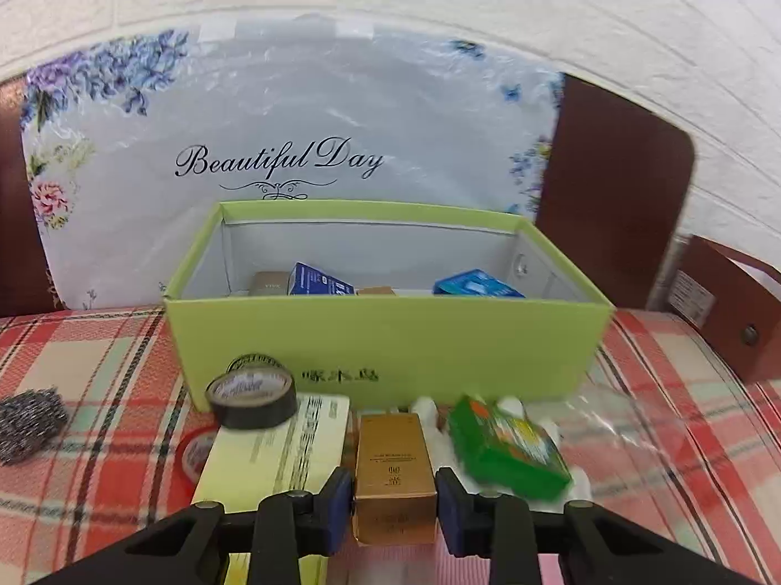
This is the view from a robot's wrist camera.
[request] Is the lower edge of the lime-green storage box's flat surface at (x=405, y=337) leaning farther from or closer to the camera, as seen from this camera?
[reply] farther
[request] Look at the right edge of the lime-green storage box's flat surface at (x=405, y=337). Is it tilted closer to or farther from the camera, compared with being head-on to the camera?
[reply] farther
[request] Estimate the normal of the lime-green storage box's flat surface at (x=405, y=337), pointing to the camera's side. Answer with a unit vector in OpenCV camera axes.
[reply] x=0.15, y=0.54, z=-0.83
